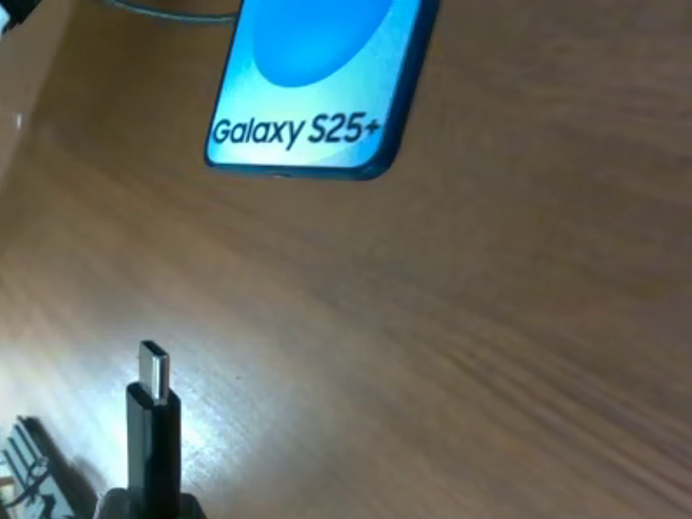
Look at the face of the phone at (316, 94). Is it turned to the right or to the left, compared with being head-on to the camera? Left
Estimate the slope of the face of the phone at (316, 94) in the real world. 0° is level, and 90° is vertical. 6 degrees
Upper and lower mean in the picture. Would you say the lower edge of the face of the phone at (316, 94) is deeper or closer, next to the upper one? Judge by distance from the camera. Closer
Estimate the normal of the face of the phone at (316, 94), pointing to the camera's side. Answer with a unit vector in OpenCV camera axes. x=-0.51, y=-0.17, z=-0.85
